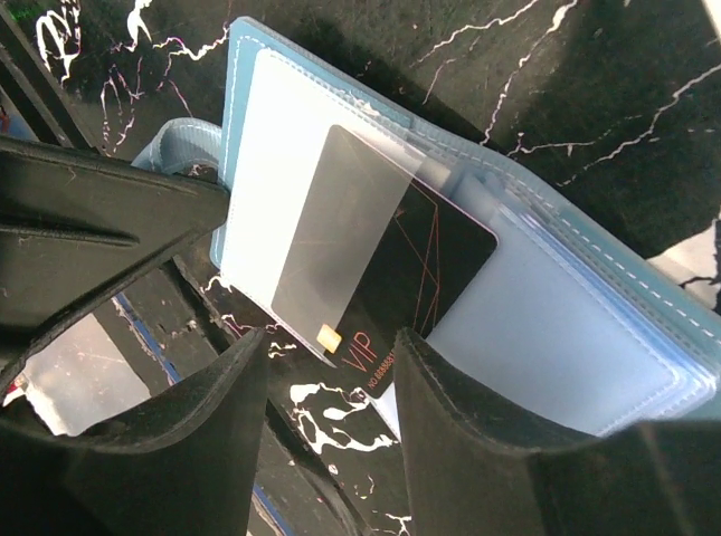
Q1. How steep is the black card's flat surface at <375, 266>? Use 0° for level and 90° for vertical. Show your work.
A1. Normal (right, down, forward): (-0.55, 0.44, -0.71)
Up: (-0.56, 0.44, -0.70)
Result: 1 degree.

